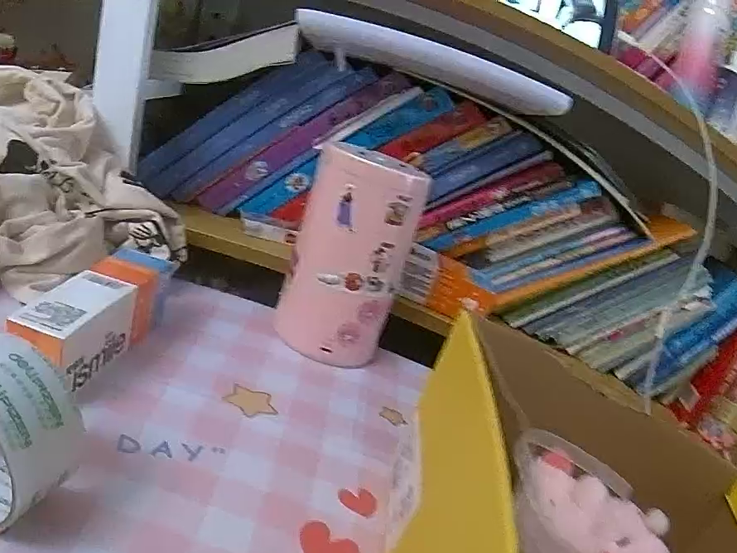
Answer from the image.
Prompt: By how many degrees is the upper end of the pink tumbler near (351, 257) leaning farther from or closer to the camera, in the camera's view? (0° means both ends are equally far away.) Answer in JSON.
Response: {"direction": "closer", "degrees": 16}

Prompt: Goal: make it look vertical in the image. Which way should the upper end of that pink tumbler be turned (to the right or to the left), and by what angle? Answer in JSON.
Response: {"turn": "left", "degrees": 18}

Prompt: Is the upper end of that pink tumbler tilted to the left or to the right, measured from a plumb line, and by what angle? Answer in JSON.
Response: {"direction": "none", "degrees": 0}

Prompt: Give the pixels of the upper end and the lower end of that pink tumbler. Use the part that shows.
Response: (382, 154) and (316, 360)

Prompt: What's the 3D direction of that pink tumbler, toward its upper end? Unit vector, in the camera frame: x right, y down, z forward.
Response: x=0.33, y=-0.90, z=-0.29

